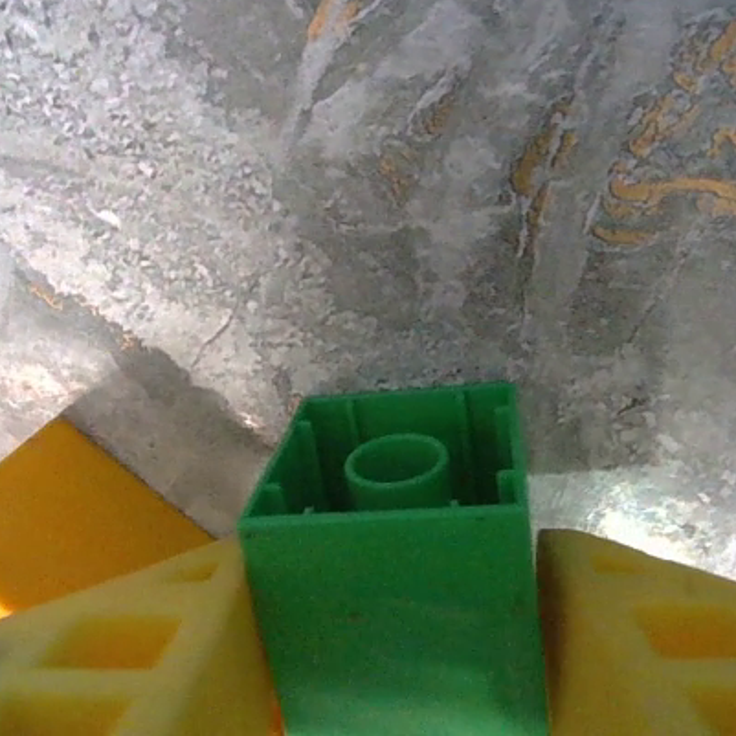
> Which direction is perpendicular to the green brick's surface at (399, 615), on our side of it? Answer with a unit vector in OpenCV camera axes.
x=-0.15, y=0.36, z=-0.92
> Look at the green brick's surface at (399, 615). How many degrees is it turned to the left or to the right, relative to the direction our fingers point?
Left by 6 degrees
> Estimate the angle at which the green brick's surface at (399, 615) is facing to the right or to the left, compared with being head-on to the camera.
Left by 8 degrees
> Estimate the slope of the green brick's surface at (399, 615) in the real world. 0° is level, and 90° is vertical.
2 degrees
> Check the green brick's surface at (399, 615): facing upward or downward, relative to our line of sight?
Down
